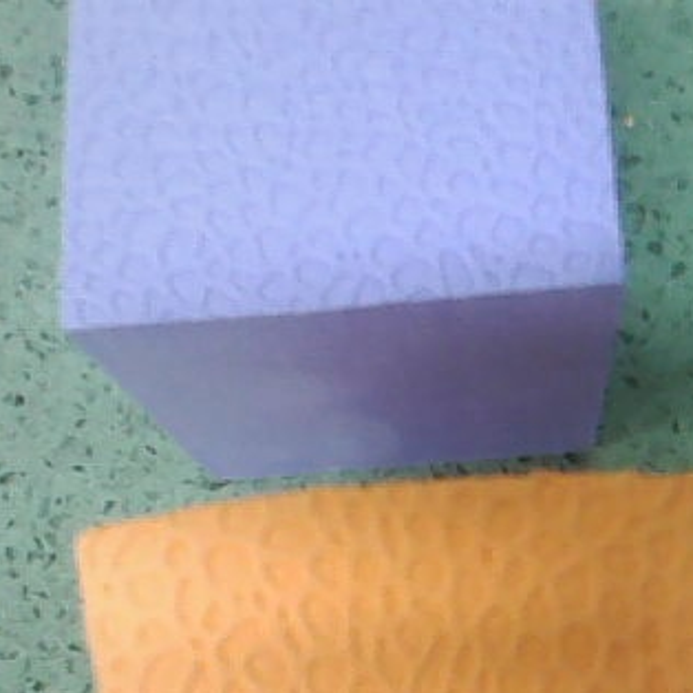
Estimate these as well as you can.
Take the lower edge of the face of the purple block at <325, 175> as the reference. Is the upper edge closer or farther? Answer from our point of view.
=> Farther
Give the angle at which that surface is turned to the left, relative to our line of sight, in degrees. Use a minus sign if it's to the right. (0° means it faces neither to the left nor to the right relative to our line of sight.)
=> 12
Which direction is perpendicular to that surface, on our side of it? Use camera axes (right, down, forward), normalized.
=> [-0.16, -0.40, -0.90]
